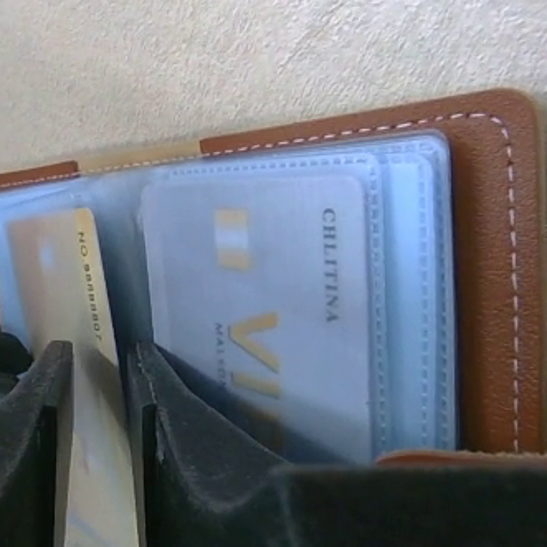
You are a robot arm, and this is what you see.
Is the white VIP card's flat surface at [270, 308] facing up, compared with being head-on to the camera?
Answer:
no
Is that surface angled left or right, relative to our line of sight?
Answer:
left
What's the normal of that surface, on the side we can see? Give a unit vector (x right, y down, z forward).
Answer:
[-0.61, 0.19, -0.77]
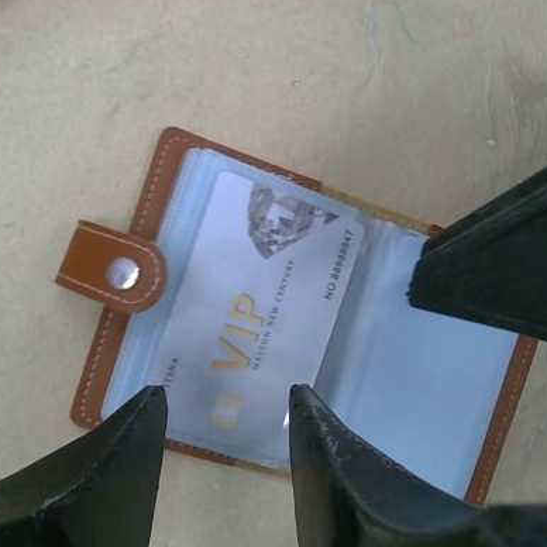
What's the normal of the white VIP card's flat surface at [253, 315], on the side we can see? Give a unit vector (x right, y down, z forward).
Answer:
[0.26, 0.00, -0.97]
